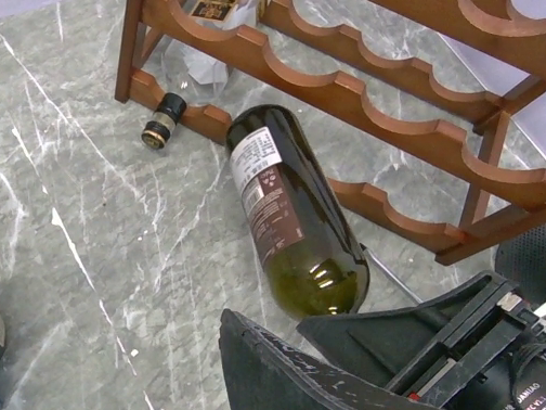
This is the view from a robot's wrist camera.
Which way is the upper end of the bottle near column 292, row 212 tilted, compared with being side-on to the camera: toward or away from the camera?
Away.

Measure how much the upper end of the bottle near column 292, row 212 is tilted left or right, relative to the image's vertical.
Left by 23 degrees.

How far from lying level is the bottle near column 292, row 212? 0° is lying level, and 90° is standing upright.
13 degrees.

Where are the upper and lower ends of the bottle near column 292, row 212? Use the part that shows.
column 249, row 109 and column 336, row 318

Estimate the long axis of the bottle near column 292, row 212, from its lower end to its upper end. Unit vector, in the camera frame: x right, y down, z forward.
(-0.30, -0.77, 0.56)

